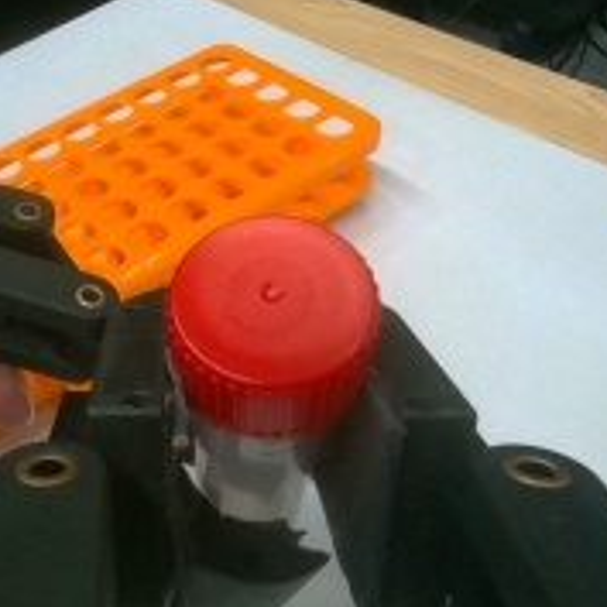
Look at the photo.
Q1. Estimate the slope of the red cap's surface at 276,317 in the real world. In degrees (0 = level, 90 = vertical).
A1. 10 degrees

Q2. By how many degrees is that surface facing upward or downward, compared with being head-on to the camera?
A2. 33 degrees up

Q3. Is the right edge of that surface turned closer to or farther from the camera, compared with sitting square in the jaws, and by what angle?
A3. 3 degrees closer

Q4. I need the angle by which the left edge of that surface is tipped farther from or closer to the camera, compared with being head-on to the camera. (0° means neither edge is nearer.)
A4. 5 degrees closer

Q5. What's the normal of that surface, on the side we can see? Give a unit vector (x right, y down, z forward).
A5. x=0.10, y=-0.55, z=-0.83

